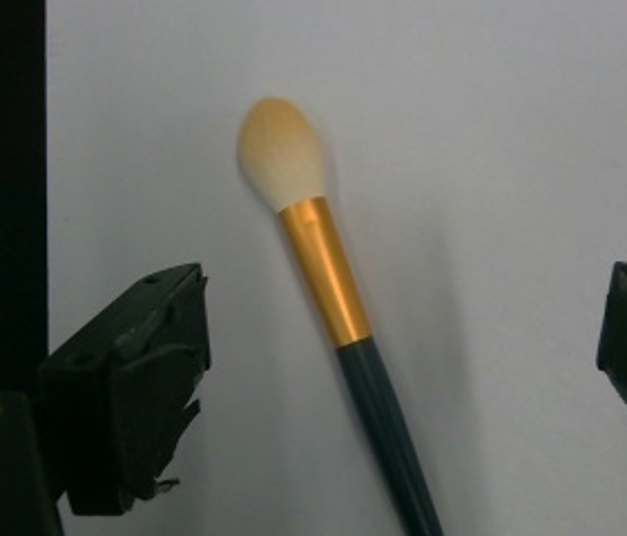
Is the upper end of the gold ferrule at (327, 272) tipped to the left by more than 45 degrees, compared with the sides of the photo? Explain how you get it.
Ends: upper (300, 201); lower (354, 342)
Result: No.
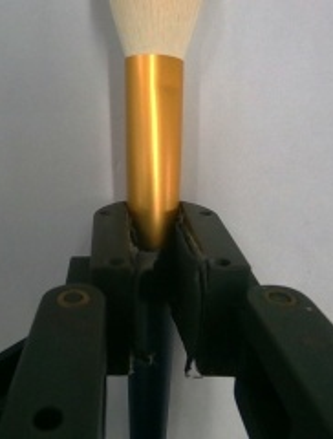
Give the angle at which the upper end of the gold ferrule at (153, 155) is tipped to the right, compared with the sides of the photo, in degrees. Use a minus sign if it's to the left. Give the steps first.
Ends: upper (152, 55); lower (153, 249)
Result: 0
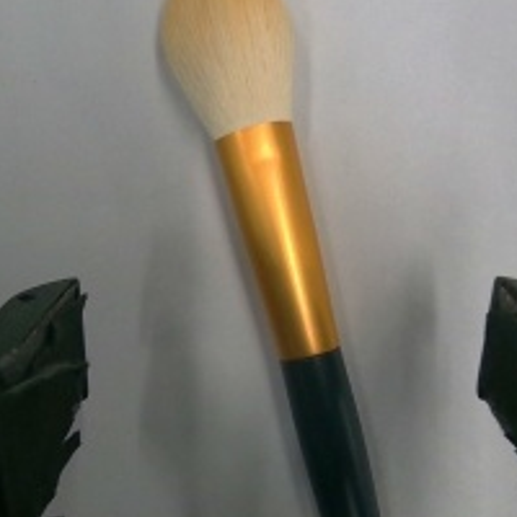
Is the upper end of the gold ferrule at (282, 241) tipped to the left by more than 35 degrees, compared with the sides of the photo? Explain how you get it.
Ends: upper (252, 126); lower (311, 355)
Result: No.
